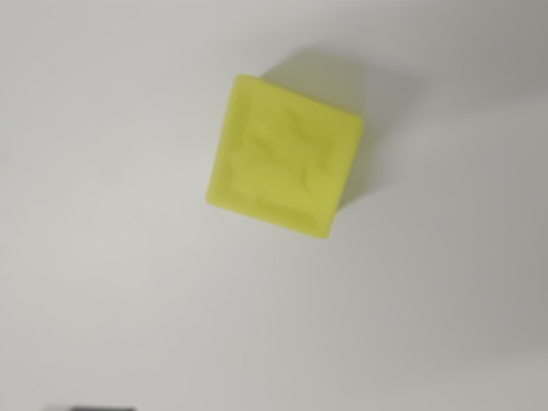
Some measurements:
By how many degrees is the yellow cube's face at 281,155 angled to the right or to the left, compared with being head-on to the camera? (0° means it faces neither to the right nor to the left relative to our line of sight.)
to the left by 5°
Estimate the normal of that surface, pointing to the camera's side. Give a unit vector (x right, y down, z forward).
(-0.10, 0.19, -0.98)
